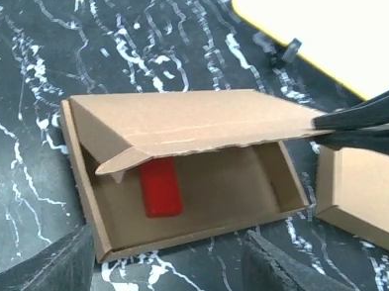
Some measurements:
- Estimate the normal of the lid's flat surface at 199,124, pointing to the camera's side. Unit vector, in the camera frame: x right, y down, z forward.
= (0.06, -0.95, -0.30)
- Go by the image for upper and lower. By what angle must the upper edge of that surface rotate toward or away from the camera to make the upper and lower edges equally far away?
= turn it toward the camera by 75 degrees
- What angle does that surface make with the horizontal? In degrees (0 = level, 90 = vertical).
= 44 degrees
